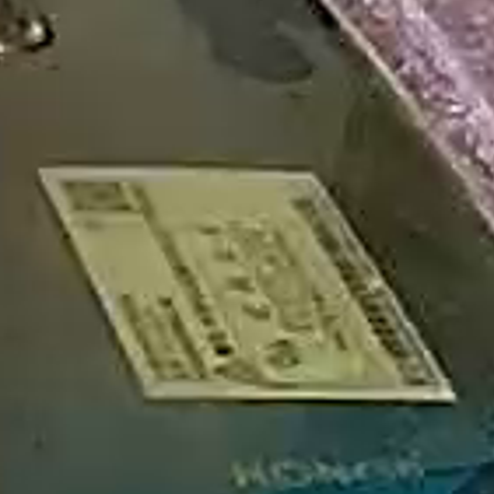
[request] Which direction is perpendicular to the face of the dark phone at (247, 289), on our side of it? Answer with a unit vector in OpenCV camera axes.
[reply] x=0.18, y=-0.85, z=-0.50
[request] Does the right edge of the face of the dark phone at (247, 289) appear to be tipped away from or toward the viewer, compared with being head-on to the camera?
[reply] Away
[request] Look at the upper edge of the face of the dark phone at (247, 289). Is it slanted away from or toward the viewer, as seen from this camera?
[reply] Away
